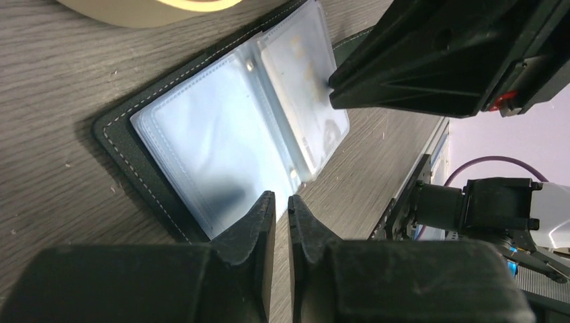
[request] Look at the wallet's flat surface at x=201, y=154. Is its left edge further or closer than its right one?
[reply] closer
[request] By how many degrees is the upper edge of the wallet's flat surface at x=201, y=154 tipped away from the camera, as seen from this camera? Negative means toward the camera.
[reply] -9
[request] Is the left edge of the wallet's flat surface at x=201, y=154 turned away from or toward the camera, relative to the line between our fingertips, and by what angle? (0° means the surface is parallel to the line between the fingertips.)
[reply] toward the camera by 48°
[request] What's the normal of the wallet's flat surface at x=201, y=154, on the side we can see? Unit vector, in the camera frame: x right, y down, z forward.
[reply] x=0.74, y=0.15, z=-0.66
